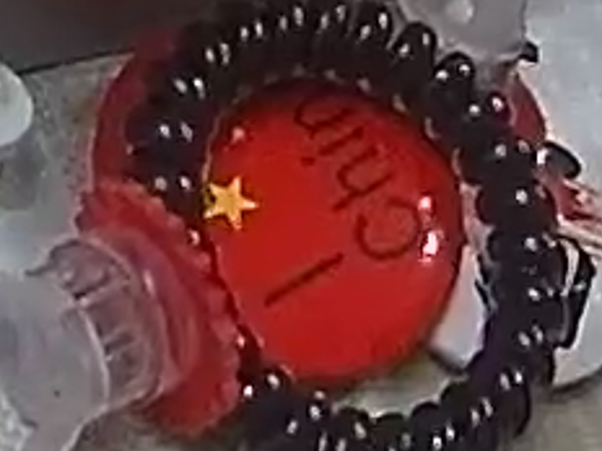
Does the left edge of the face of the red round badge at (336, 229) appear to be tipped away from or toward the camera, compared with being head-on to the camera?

Toward

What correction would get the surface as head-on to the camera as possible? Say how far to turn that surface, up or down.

Turn it 27 deg down

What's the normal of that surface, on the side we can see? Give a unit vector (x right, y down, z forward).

x=0.37, y=-0.42, z=-0.83

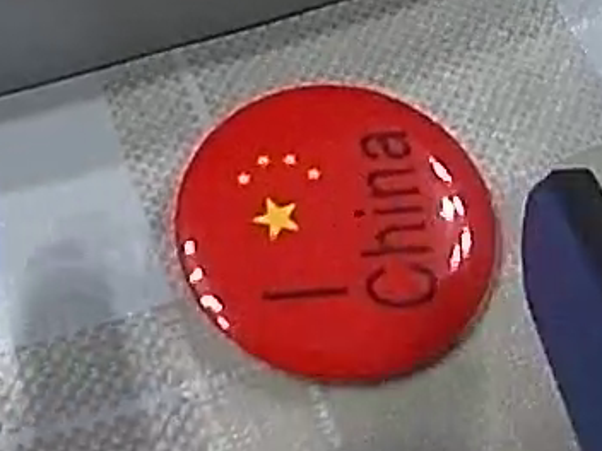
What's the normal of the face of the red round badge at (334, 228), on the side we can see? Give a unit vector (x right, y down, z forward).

x=-0.01, y=-0.28, z=-0.96

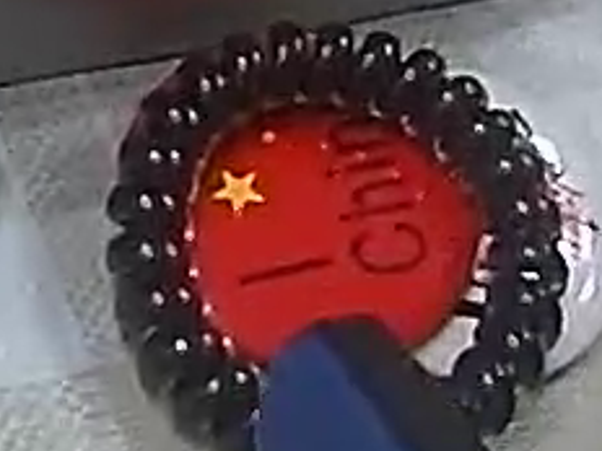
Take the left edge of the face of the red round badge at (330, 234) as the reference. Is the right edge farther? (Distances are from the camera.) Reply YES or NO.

YES

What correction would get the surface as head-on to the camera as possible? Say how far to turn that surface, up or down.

Turn it 28 deg down

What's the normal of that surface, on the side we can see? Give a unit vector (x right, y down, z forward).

x=0.27, y=-0.46, z=-0.85

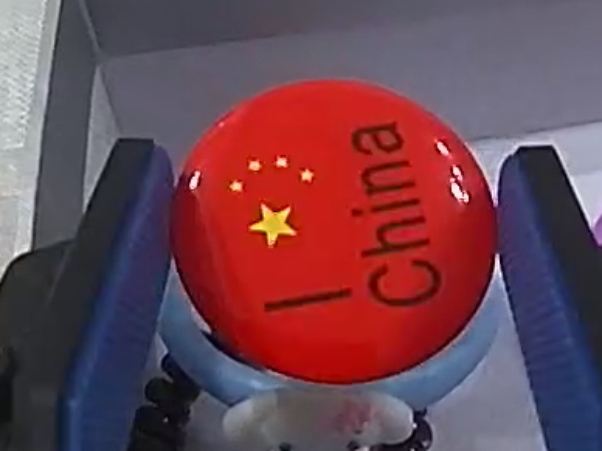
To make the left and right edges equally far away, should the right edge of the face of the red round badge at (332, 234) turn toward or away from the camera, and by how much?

Turn it 1 deg away from the camera

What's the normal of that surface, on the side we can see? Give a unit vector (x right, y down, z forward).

x=-0.04, y=-0.35, z=-0.93

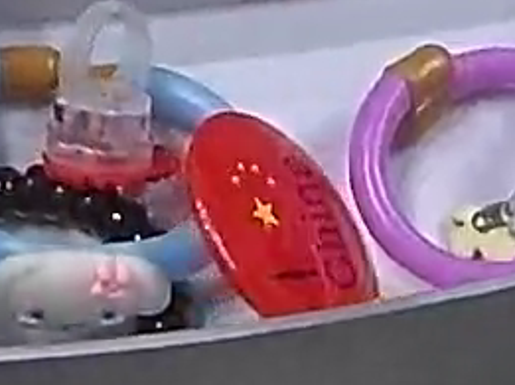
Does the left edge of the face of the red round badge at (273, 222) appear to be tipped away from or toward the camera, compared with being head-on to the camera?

Toward

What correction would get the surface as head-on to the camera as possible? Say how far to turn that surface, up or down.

Turn it 31 deg down

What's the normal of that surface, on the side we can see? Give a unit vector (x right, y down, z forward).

x=0.19, y=-0.53, z=-0.83

